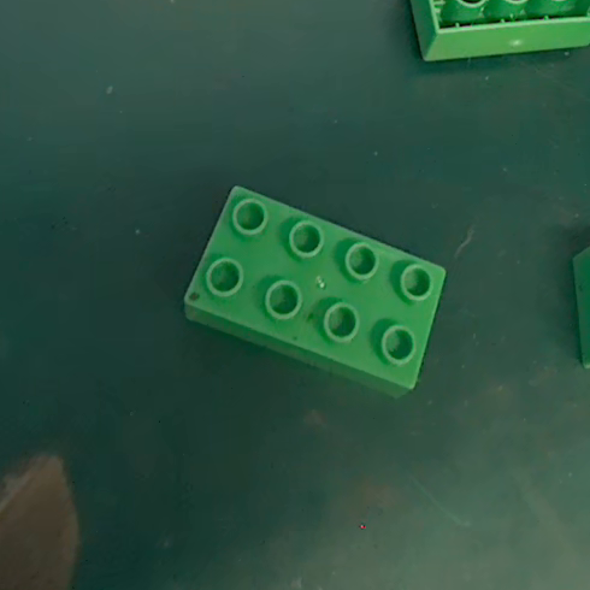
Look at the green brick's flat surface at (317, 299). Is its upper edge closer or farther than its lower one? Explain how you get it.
Normal (right, down, forward): (0.09, -0.22, -0.97)
Result: Farther.
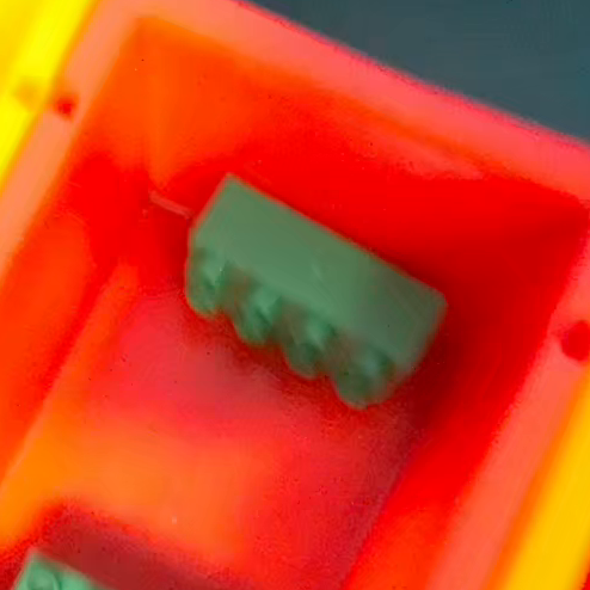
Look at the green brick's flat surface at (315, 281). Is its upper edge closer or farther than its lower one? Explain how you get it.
Normal (right, down, forward): (0.18, -0.34, -0.92)
Result: Farther.
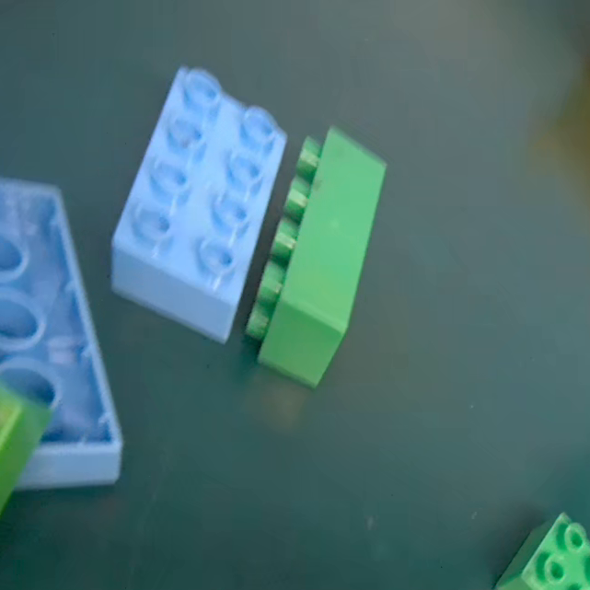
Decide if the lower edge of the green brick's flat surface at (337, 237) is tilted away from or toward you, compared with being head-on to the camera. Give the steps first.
Normal (right, down, forward): (0.25, -0.57, -0.78)
Result: Toward.
